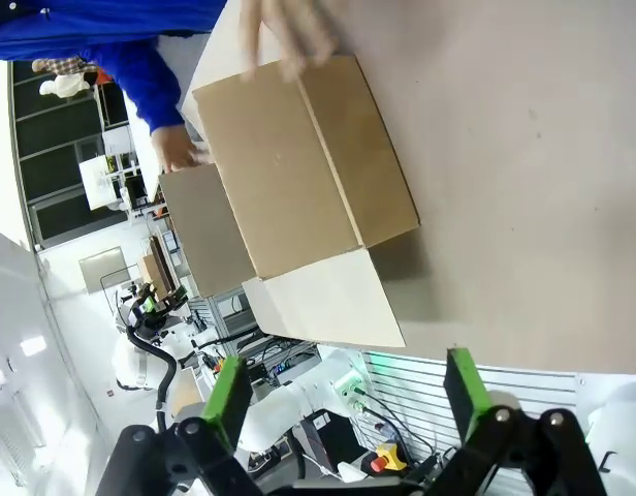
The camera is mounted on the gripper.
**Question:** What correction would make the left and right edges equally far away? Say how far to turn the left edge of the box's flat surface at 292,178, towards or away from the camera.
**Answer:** turn it 9° away from the camera

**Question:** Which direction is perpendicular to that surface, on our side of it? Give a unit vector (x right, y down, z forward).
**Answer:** [0.23, -0.02, -0.97]

